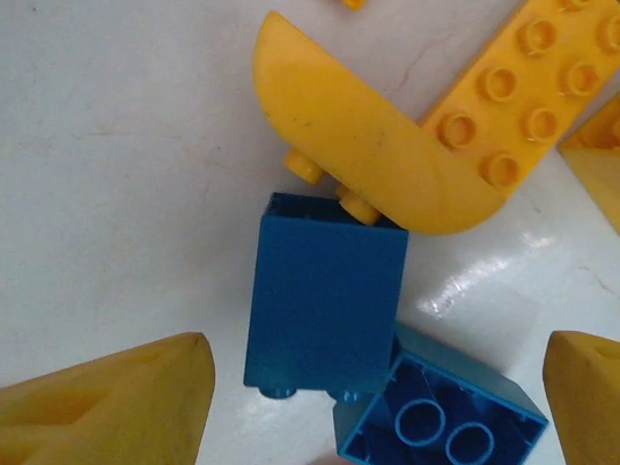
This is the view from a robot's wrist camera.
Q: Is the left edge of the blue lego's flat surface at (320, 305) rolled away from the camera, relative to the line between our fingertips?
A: no
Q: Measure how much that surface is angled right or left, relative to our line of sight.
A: 2° right
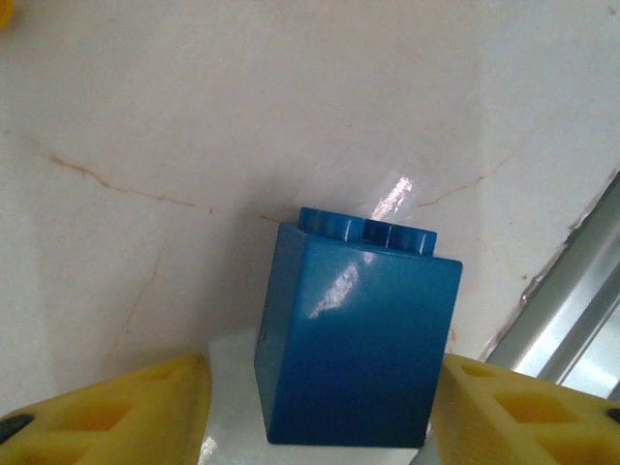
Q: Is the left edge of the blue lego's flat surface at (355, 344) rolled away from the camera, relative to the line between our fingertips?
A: no
